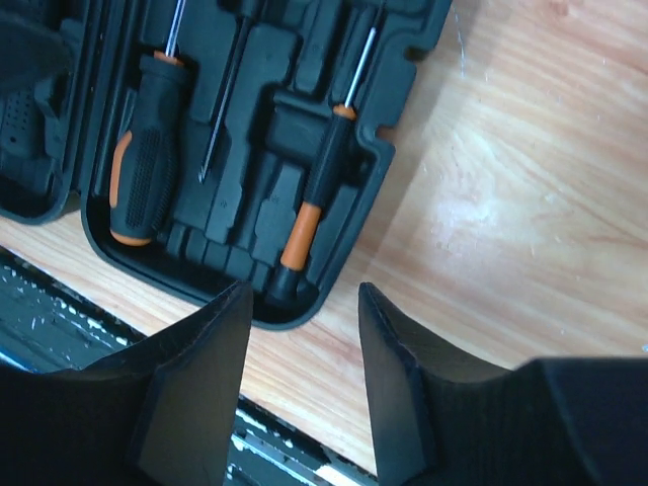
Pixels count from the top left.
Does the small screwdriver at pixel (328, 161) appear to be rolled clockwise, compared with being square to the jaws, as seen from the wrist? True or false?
True.
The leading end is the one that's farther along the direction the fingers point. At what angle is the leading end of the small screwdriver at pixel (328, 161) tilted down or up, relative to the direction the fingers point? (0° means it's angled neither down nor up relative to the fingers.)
53 deg up.
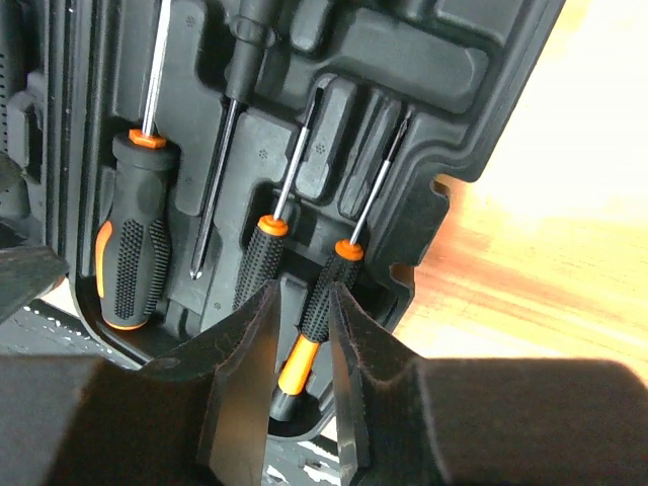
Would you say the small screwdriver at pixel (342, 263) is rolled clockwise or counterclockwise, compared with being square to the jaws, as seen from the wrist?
Clockwise.
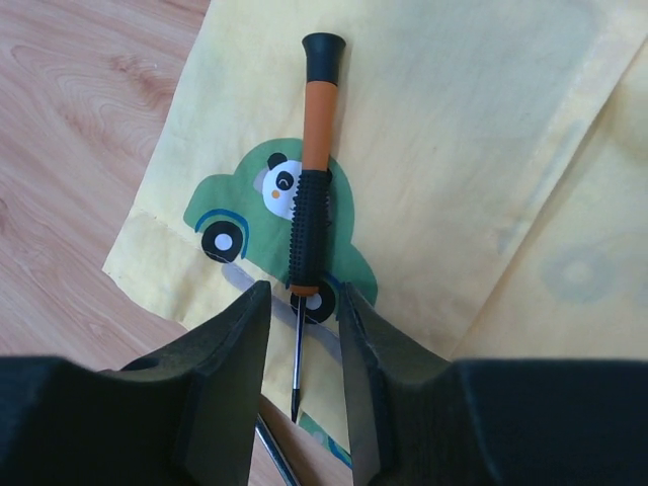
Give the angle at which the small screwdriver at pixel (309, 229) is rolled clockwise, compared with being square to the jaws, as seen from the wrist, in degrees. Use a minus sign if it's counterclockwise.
7
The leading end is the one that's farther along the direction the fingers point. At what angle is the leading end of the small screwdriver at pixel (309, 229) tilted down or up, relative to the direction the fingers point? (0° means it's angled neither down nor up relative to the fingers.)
46 deg up.
